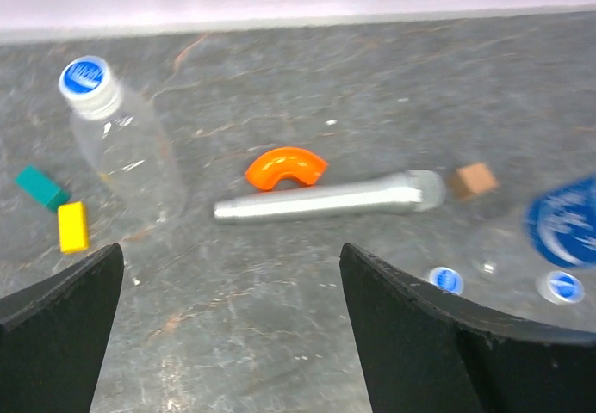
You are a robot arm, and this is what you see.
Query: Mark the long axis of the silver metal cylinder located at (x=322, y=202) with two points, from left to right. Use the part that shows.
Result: (x=213, y=213) and (x=444, y=189)
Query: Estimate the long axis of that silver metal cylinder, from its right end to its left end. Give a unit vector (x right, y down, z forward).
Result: (-0.99, 0.10, -0.12)
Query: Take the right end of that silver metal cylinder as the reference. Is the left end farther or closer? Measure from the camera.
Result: closer
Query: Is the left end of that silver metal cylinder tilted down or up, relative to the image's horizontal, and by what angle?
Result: down by 6°
